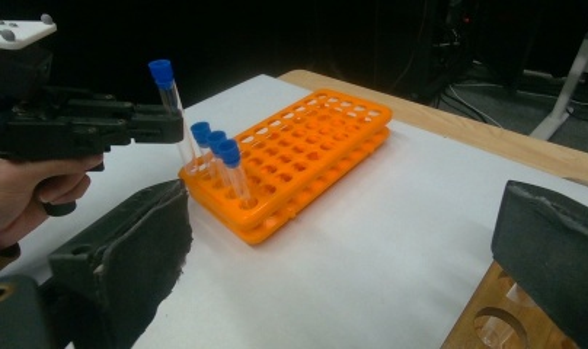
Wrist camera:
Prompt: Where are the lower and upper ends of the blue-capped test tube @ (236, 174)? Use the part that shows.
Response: (248, 208) and (224, 140)

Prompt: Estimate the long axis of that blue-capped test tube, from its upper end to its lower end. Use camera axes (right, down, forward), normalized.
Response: [0.11, 0.69, 0.71]

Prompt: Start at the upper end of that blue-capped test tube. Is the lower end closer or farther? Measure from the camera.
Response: farther

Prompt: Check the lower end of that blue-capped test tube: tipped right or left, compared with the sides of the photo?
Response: right

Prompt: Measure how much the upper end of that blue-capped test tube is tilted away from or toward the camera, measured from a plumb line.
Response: toward the camera by 6°

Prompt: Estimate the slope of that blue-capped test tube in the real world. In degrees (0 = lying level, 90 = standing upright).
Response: 84°

